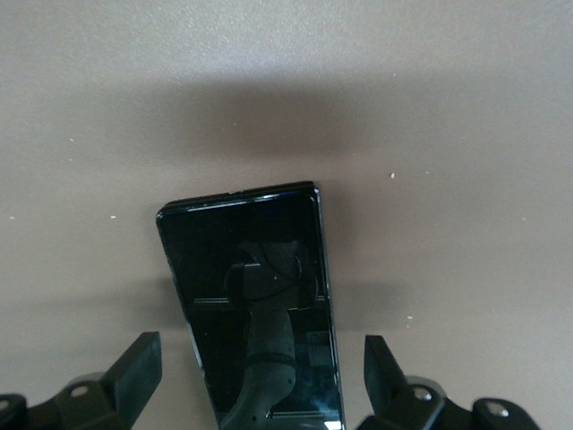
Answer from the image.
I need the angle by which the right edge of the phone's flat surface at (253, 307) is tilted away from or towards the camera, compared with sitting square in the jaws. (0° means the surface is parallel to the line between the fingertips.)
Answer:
0 deg
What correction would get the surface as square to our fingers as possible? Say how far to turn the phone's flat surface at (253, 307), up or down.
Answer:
turn it up by 13 deg
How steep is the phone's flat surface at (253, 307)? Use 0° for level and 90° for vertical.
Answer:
3 deg
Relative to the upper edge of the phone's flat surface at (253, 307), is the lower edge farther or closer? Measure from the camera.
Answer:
farther
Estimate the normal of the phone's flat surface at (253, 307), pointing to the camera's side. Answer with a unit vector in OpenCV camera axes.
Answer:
(0.00, 0.34, -0.94)
